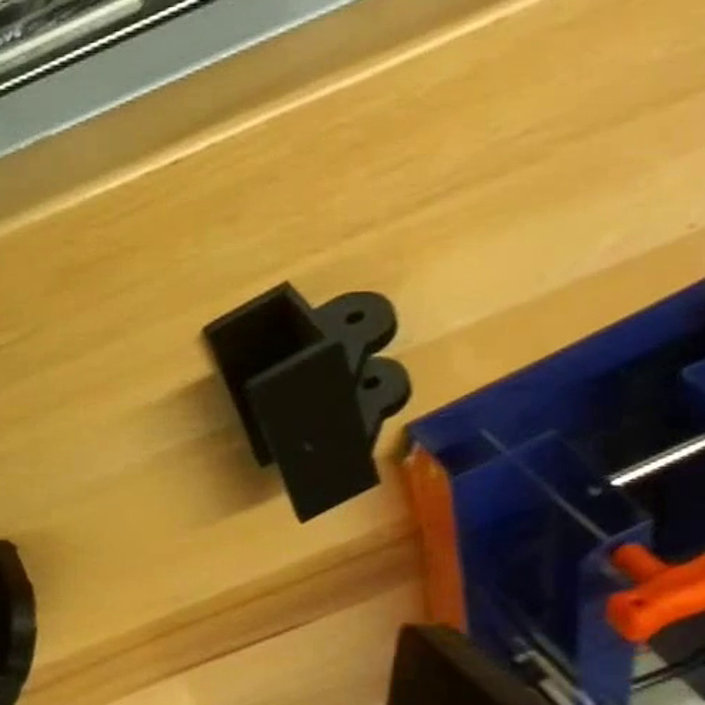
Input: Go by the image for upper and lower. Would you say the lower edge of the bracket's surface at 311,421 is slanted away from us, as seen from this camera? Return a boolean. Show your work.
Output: Normal (right, down, forward): x=0.51, y=0.55, z=-0.67
Result: true
